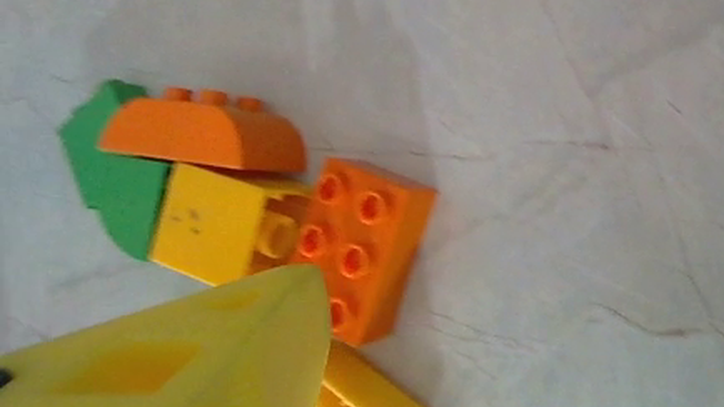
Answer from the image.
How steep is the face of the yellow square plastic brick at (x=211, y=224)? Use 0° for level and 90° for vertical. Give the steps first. Normal (right, down, forward): x=-0.57, y=-0.01, z=-0.82
Up: x=-0.56, y=0.00, z=-0.83
Result: 1°
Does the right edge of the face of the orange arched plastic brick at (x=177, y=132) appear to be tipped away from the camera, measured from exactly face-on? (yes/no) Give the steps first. Normal (right, down, forward): x=-0.56, y=0.00, z=-0.83
Result: No
